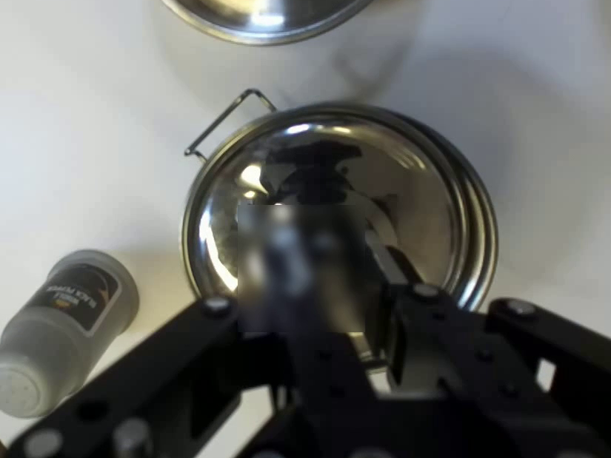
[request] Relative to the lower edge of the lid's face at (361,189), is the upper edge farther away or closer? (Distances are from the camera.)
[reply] Closer.
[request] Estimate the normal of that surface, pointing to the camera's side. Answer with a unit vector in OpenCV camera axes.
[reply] x=0.03, y=0.26, z=-0.97
